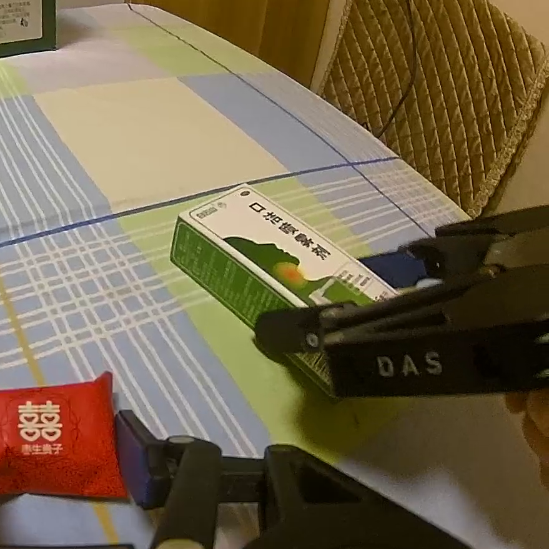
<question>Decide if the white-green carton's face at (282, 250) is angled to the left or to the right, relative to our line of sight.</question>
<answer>right</answer>
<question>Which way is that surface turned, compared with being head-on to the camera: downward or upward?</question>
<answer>up</answer>
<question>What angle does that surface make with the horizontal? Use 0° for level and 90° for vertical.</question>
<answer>4°</answer>
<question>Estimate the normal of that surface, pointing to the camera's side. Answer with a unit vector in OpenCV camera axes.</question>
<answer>(0.27, -0.70, -0.66)</answer>
